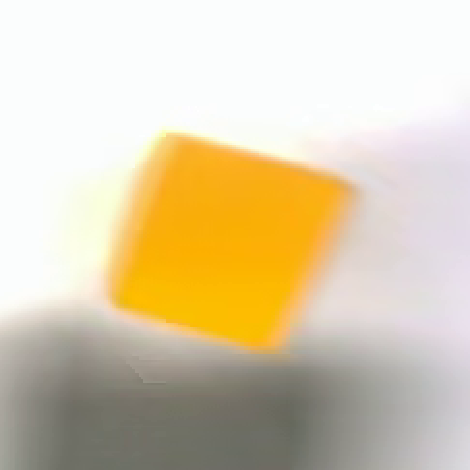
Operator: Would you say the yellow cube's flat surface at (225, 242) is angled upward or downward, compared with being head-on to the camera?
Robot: Down
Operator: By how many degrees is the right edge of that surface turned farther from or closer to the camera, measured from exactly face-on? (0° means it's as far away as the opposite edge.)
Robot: Farther by 8 deg
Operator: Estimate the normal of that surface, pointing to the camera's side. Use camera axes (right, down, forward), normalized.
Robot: [0.15, 0.15, -0.98]
